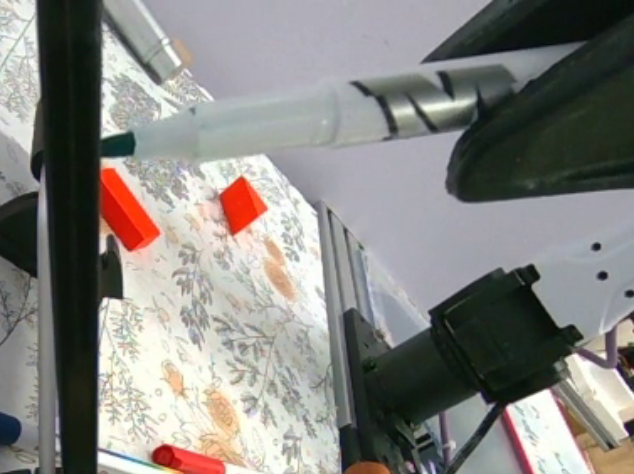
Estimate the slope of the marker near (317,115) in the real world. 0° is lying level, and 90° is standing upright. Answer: 44°
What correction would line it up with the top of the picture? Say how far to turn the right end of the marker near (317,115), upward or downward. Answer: turn it 9° downward
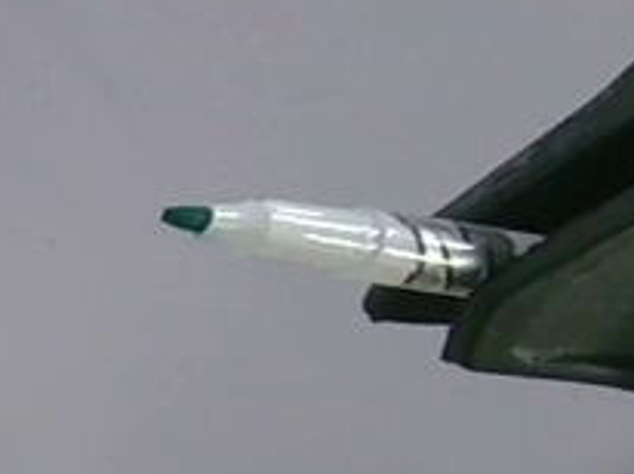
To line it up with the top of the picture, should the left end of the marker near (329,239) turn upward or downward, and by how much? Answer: turn it 9° downward
